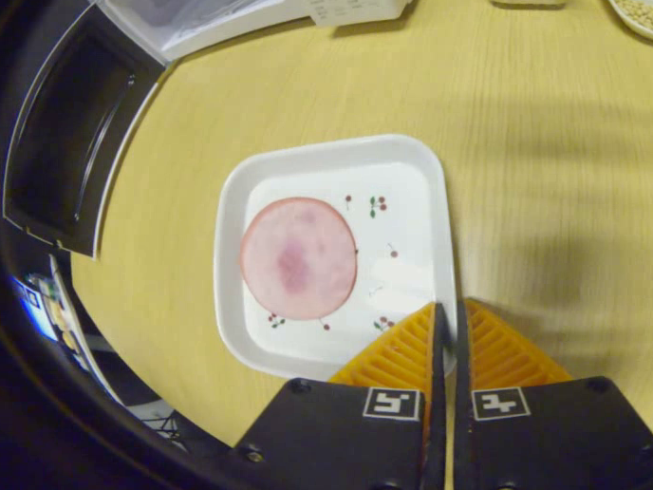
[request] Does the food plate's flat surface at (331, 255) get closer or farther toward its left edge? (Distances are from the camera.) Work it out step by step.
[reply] Normal (right, down, forward): [-0.47, -0.11, -0.87]
Result: Farther
